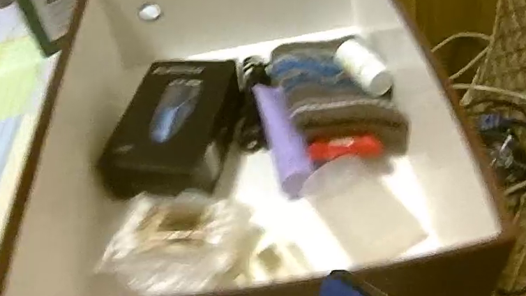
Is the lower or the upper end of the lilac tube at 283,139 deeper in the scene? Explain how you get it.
Ends: lower 303,195; upper 262,82
Axis, upper to lower (right, down, forward): [0.22, 0.68, -0.70]
Result: upper

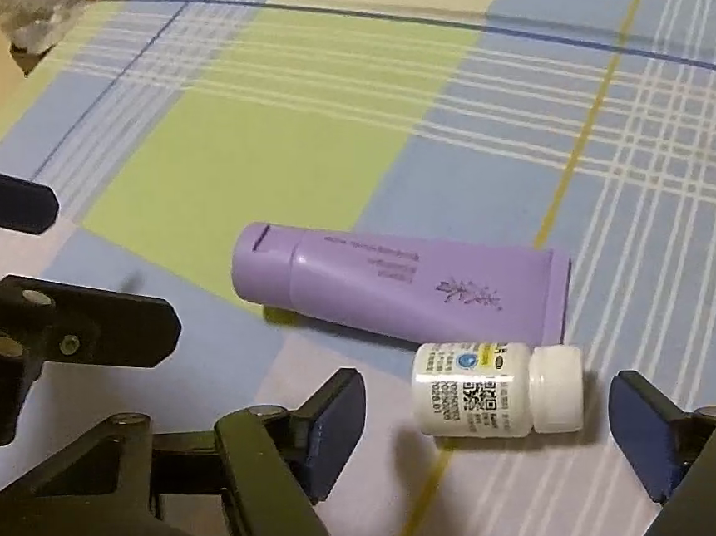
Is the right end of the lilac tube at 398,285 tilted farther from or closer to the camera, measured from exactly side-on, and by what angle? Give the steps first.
Ends: right 565,306; left 232,262
Axis, left to right (right, down, forward): [0.97, 0.13, -0.19]
Result: closer by 8 degrees

